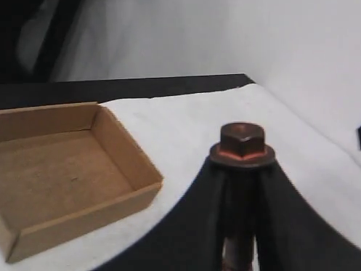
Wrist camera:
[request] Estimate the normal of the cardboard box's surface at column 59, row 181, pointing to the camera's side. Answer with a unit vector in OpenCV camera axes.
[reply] x=0.38, y=-0.75, z=-0.54
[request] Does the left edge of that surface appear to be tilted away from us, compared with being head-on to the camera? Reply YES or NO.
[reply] NO
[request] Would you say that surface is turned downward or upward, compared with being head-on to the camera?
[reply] up
